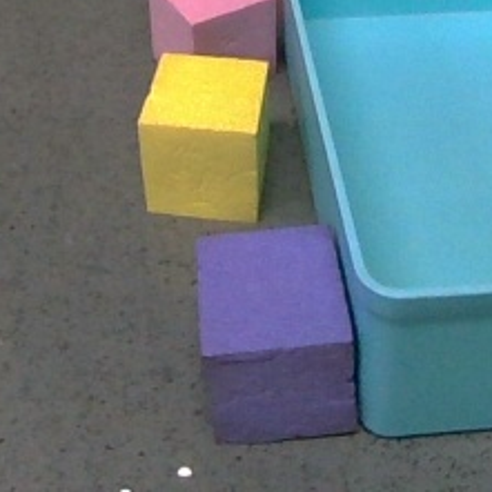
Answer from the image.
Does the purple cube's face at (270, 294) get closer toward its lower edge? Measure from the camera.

yes

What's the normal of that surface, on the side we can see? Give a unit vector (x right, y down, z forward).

x=-0.03, y=-0.65, z=-0.76

